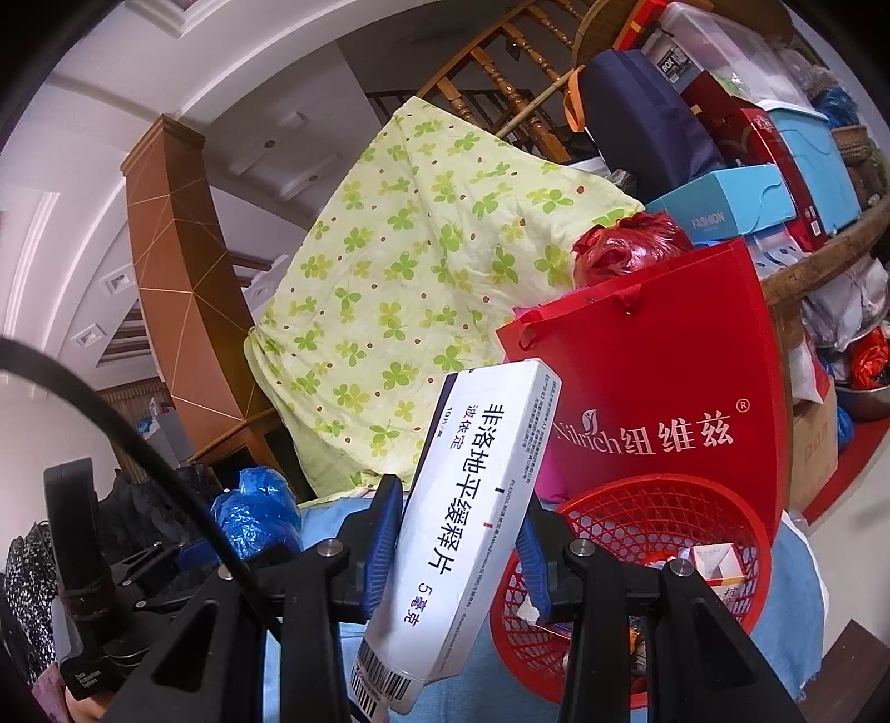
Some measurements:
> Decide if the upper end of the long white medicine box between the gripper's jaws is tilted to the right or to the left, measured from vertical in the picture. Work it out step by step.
Ends: upper (516, 353); lower (380, 719)
Result: Right
